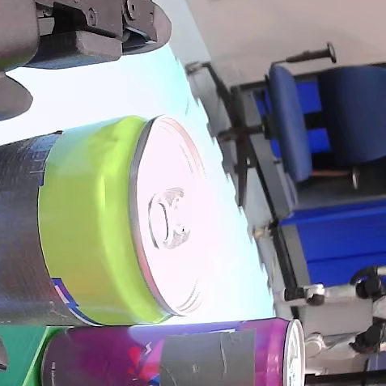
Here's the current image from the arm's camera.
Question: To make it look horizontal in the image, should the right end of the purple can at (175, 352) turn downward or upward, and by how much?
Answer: turn it 2 degrees downward

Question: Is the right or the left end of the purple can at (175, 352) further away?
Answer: the left end

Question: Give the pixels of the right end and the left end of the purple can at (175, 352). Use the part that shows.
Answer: (304, 343) and (40, 352)

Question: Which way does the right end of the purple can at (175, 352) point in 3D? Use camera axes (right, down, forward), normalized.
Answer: (0.93, -0.14, -0.33)

